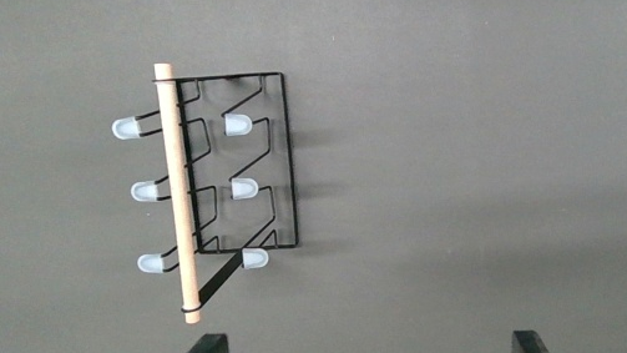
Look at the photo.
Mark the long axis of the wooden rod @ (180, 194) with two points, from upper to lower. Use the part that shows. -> (165, 64) and (195, 323)
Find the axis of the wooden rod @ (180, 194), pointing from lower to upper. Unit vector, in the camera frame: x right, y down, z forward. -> (-0.06, -0.98, -0.16)
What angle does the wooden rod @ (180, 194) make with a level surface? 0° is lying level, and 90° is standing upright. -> 1 deg.
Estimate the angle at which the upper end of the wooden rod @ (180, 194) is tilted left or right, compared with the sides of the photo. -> Left by 7 deg.
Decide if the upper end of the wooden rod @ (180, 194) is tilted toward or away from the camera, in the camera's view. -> Toward the camera.
